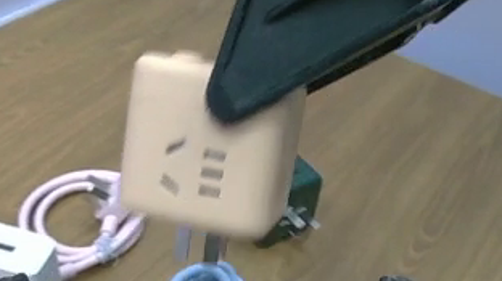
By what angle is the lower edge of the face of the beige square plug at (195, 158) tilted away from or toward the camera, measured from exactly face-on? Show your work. Normal (right, down, forward): [-0.21, 0.06, -0.98]
Result: 5° away.
